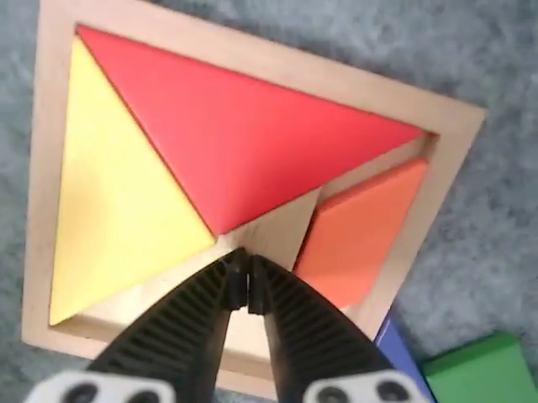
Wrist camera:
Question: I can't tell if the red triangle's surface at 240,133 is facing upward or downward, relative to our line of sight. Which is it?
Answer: Down.

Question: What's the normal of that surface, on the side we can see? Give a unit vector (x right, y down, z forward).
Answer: x=-0.04, y=0.39, z=-0.92

